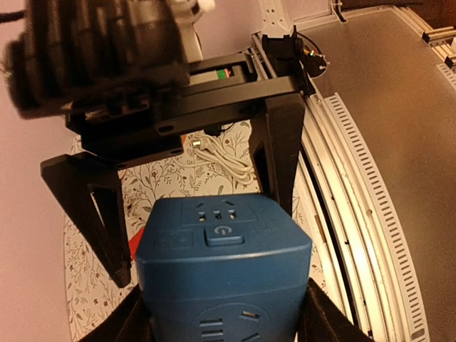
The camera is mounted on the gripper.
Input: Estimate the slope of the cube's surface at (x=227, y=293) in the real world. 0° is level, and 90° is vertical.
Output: 44°.
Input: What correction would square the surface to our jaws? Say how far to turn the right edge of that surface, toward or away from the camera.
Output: Turn it 9° toward the camera.
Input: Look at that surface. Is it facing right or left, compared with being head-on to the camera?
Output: Right.
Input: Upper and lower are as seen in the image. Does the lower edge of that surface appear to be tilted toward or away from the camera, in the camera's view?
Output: Away.
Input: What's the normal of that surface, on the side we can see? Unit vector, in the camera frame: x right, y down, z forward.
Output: [0.15, 0.20, -0.97]
